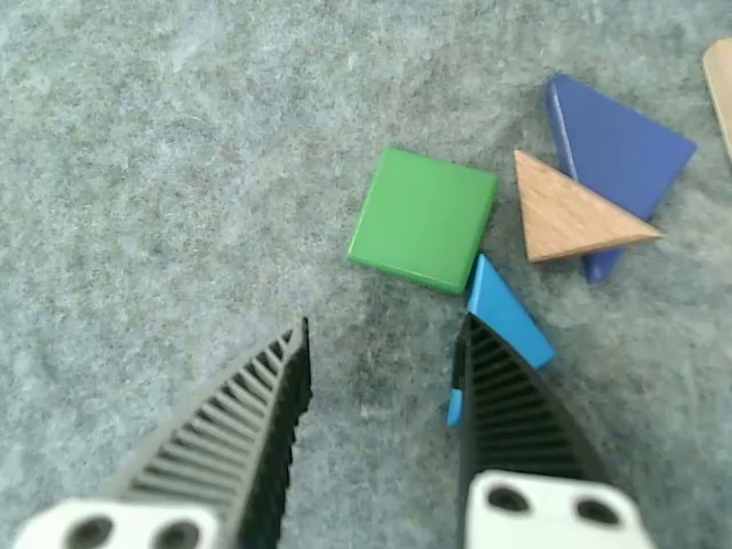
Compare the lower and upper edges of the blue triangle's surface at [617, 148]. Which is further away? upper
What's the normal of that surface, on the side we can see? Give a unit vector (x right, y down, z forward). [-0.08, -0.16, -0.98]
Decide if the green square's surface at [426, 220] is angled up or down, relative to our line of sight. up
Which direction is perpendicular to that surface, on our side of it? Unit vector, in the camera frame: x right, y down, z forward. [-0.10, -0.15, -0.98]
